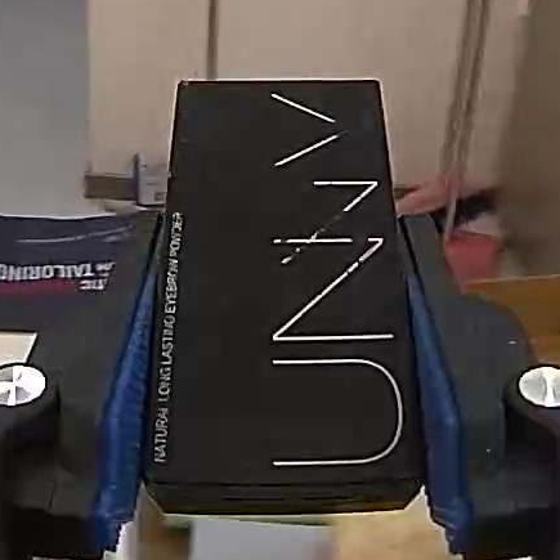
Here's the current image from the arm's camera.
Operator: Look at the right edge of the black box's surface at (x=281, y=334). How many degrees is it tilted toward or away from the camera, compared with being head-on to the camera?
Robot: 1° away from the camera
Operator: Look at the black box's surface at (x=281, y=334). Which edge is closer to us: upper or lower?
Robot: the lower edge
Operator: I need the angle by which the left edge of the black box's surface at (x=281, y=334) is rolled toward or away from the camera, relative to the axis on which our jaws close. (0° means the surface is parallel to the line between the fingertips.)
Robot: 0°
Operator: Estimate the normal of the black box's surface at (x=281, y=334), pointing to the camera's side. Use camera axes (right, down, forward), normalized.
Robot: x=0.01, y=-0.50, z=-0.86
